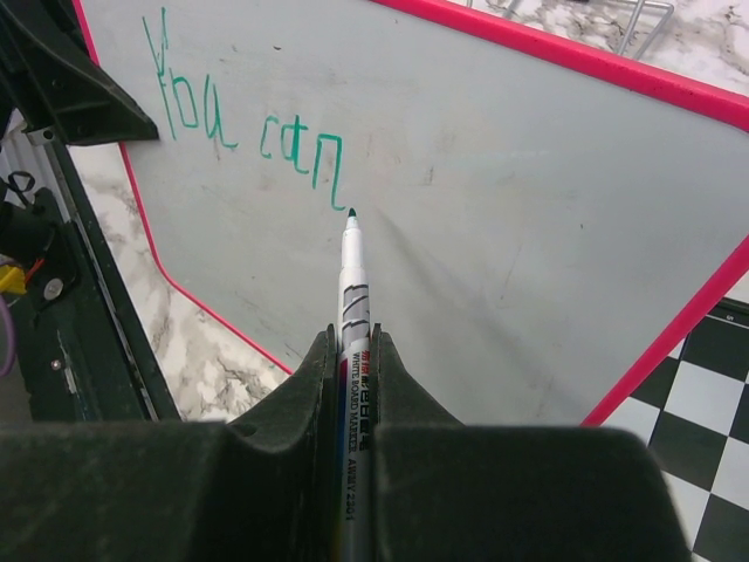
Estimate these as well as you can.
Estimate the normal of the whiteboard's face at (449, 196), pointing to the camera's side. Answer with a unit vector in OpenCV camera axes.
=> (-0.58, 0.51, -0.64)
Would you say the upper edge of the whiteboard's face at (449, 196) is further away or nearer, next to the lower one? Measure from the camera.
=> Nearer
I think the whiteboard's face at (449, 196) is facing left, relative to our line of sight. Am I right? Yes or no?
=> Yes
